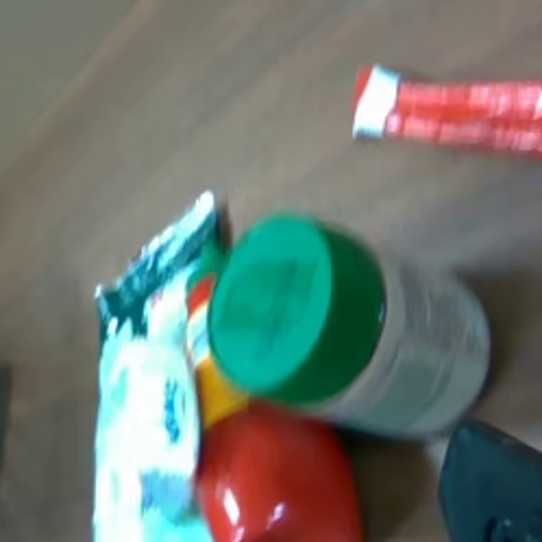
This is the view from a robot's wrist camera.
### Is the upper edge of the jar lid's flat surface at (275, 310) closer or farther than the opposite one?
Farther.

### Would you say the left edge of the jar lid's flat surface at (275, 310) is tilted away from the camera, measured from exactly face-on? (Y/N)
Y

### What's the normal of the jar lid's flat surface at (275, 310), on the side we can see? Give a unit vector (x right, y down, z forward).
x=-0.74, y=-0.29, z=-0.61

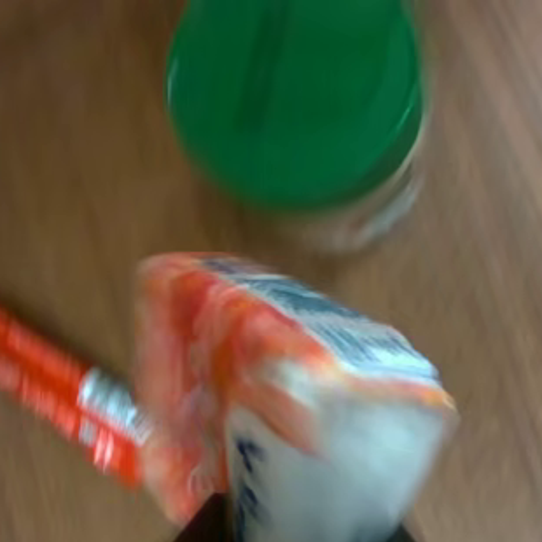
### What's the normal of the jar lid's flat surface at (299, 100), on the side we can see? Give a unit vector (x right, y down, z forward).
x=-0.22, y=-0.04, z=-0.98

